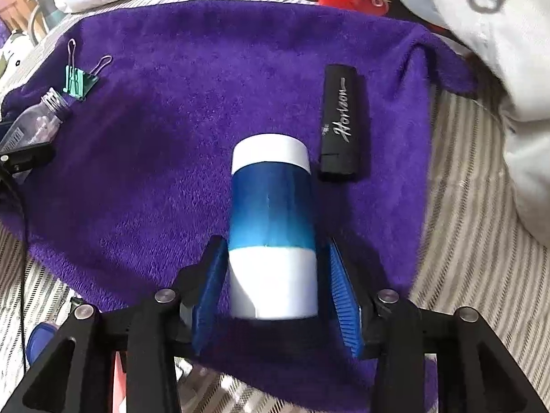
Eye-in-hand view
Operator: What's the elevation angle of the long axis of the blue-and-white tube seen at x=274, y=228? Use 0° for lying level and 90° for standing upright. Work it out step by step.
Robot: Ends: upper x=272, y=133; lower x=277, y=321
Axis, lower to upper (right, down, forward): [-0.03, -0.95, 0.30]
Up: [-0.08, -0.31, -0.95]
Result: 0 deg
